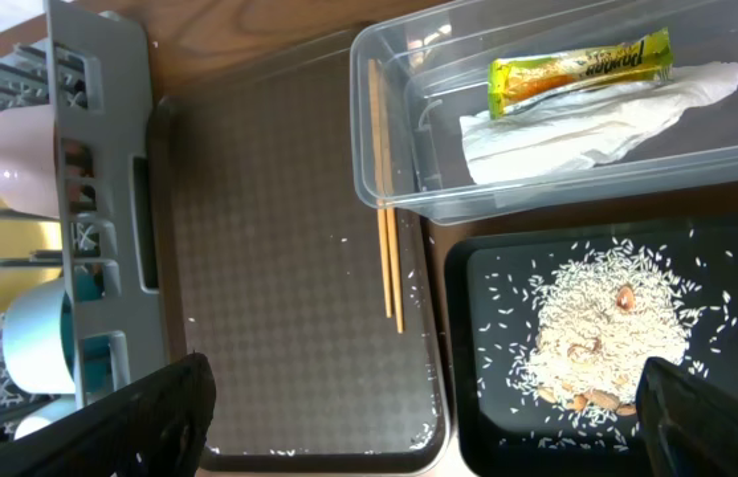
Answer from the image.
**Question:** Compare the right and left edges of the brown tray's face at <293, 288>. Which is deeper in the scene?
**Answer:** left

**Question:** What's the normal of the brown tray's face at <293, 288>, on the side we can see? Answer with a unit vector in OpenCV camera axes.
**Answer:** x=-0.42, y=-0.03, z=-0.91

